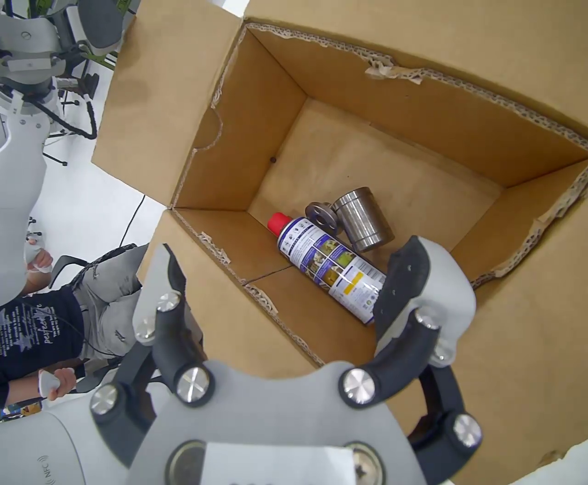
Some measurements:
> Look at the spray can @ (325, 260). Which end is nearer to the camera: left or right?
the right end
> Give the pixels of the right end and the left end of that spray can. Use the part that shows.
(382, 309) and (272, 216)
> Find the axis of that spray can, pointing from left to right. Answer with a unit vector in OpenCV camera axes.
(0.71, 0.61, -0.34)
